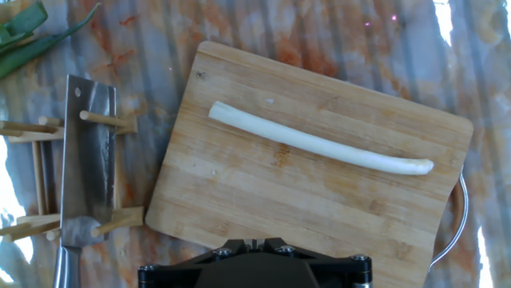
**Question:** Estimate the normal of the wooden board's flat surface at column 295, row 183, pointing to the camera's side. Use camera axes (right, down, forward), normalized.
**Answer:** x=-0.06, y=-0.01, z=-1.00

